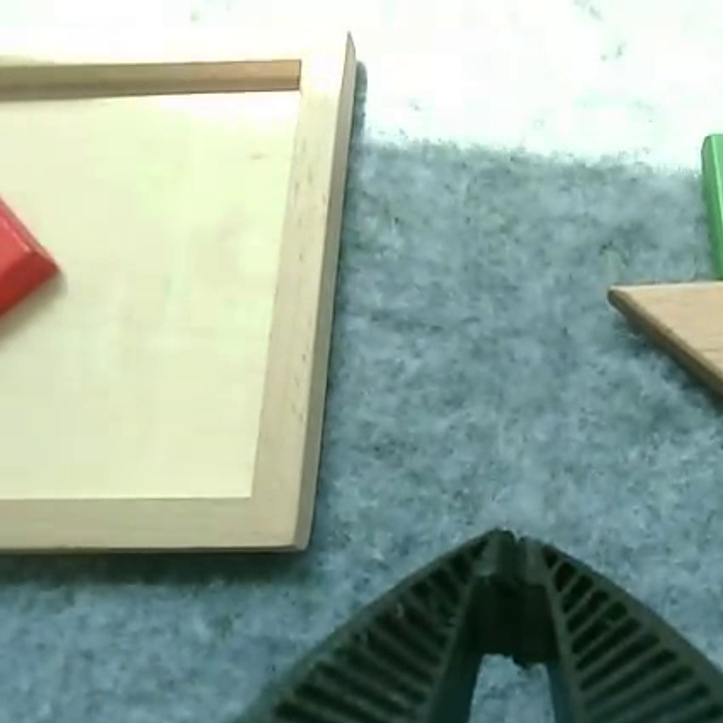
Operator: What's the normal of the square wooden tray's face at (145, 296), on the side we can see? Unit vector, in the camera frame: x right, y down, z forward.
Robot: x=-0.27, y=-0.35, z=-0.90
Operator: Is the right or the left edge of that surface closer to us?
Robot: The right edge.
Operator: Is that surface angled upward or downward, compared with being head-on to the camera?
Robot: Upward.
